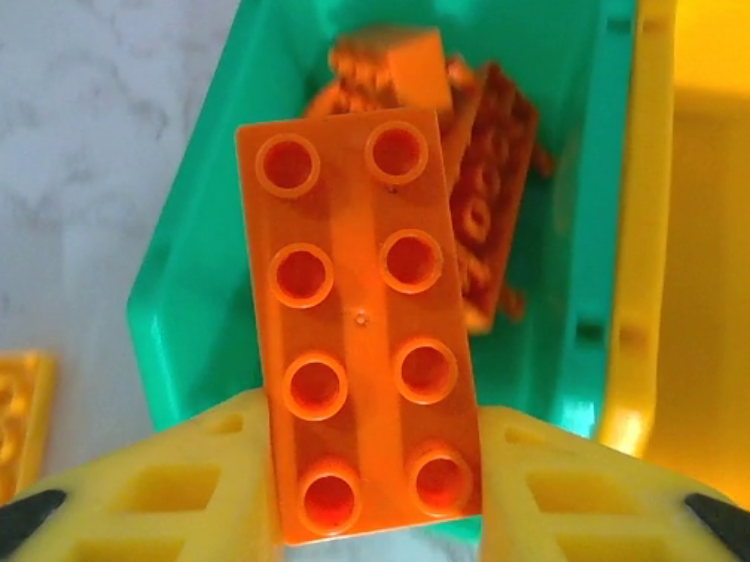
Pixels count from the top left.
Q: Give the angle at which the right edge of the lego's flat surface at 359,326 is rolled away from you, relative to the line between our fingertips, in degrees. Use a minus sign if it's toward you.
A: 1
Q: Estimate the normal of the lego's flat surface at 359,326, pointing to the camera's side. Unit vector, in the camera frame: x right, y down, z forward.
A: x=0.01, y=-0.03, z=-1.00
